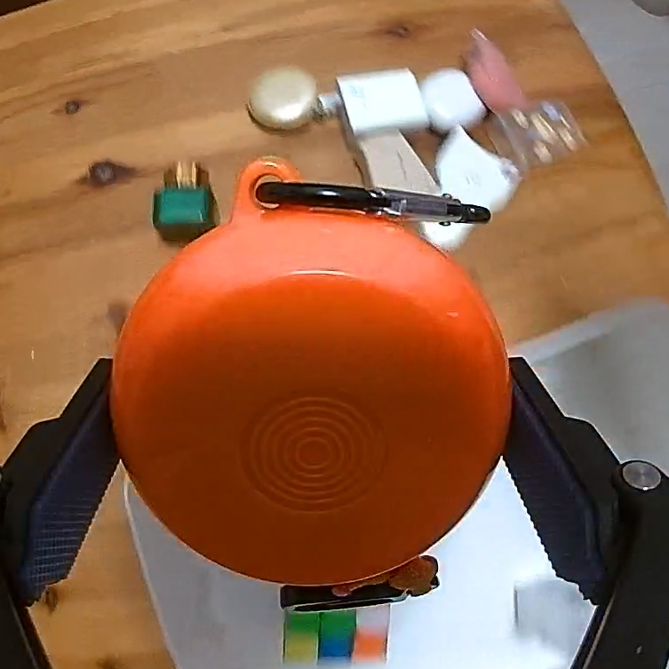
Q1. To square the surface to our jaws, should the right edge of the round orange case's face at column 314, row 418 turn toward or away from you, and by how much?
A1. Turn it toward me by 1°

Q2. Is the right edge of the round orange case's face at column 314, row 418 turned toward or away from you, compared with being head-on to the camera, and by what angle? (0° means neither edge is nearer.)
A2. Away by 2°

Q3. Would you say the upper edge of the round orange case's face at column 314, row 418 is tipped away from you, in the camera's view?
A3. No

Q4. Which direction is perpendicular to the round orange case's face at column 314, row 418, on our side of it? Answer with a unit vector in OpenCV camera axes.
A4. (0.07, 0.30, -0.95)

